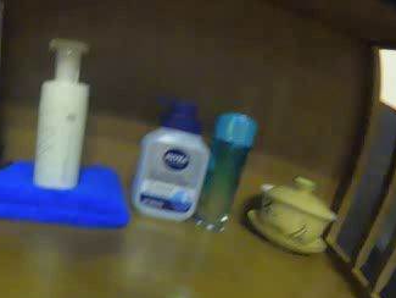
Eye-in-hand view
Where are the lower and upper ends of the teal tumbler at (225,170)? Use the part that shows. (208,229) and (239,112)
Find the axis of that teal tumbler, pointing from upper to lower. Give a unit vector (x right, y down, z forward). (-0.23, 0.96, 0.15)
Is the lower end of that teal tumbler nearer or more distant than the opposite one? More distant
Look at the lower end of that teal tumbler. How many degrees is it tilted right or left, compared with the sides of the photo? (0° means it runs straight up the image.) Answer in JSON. {"direction": "left", "degrees": 15}
